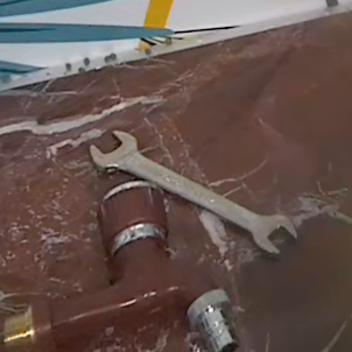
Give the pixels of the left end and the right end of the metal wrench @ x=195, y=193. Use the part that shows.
x=96, y=142 and x=292, y=244

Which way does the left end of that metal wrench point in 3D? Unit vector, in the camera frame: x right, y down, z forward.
x=-0.81, y=-0.41, z=0.43

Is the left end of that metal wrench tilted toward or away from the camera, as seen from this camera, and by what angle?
24° away

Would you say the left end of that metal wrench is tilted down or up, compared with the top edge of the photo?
up

